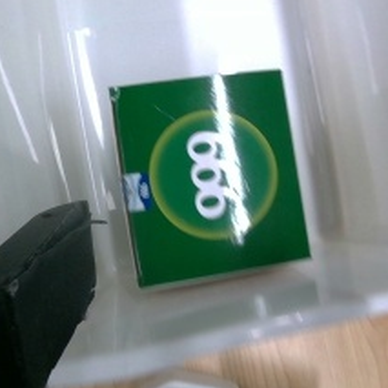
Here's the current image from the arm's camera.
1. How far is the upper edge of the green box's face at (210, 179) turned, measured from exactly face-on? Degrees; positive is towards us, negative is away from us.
-5
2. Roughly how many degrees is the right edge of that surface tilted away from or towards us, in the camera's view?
6 degrees away.
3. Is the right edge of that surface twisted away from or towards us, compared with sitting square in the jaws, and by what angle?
7 degrees away.
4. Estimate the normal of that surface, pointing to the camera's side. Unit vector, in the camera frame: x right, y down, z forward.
(0.06, -0.05, -1.00)
